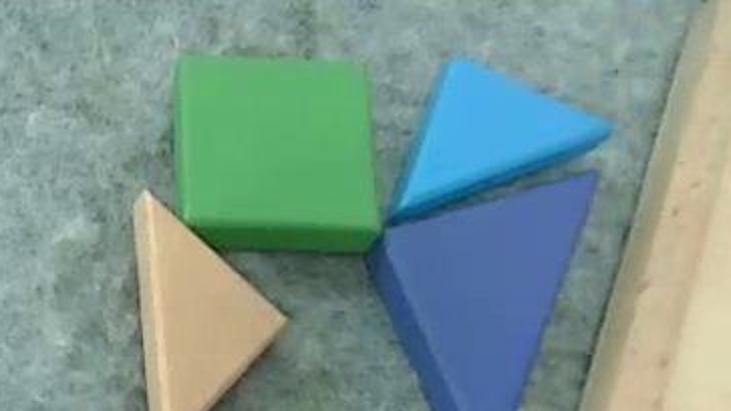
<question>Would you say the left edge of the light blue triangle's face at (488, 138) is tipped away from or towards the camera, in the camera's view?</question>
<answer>Towards the camera</answer>
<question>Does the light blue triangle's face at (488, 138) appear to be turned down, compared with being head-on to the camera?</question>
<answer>No</answer>
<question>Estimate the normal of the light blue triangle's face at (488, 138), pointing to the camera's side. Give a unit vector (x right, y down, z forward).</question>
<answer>[0.35, -0.47, -0.81]</answer>
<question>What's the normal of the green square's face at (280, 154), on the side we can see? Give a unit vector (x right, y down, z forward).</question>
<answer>[0.33, -0.50, -0.80]</answer>
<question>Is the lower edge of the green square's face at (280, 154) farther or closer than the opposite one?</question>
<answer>Closer</answer>
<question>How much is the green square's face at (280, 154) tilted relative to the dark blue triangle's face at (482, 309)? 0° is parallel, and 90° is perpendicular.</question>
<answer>1 degree</answer>
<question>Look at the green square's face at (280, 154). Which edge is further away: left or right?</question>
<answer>The right edge</answer>
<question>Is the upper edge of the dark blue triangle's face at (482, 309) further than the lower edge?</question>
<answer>Yes</answer>
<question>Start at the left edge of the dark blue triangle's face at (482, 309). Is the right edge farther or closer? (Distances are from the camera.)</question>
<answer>Farther</answer>
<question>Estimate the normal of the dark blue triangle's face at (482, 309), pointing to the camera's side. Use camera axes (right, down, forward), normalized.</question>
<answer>[0.34, -0.49, -0.80]</answer>
